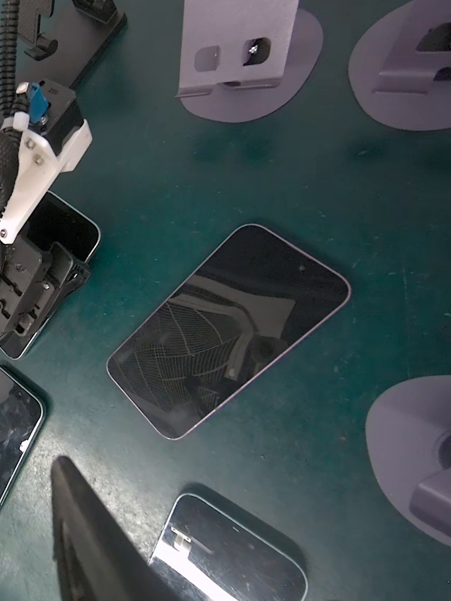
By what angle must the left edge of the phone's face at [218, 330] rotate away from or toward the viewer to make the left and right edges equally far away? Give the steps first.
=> Normal (right, down, forward): [-0.07, -0.12, -0.99]
Result: Turn it toward the viewer by 5 degrees.
